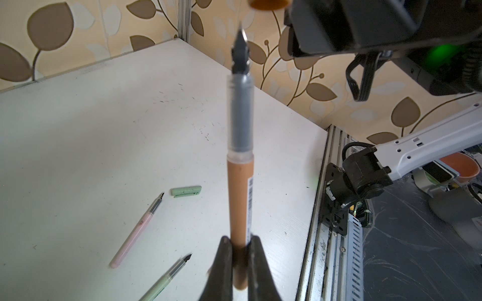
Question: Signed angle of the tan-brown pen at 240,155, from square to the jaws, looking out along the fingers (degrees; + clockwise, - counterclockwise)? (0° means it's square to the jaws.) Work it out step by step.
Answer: Ends: upper 240,27; lower 239,289
Axis, lower to upper (right, down, forward): x=0.00, y=-0.94, z=-0.33
Fingers: x=-0.01, y=-0.45, z=0.89
Result: 0

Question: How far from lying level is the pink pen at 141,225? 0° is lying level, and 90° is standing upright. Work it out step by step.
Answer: Ends: upper 164,192; lower 111,267
Axis, lower to upper (right, down, forward): x=0.36, y=-0.71, z=0.61
Up: x=0.29, y=-0.59, z=-0.75
Result: 4°

